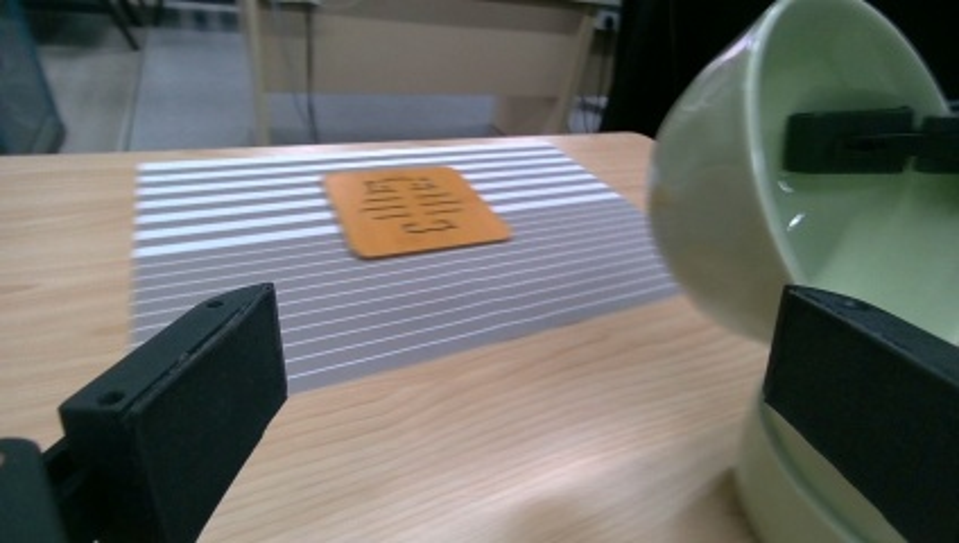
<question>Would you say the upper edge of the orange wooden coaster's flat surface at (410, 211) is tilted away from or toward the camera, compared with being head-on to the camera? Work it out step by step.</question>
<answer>Normal (right, down, forward): x=0.16, y=-0.79, z=-0.60
Result: Away from the camera.</answer>
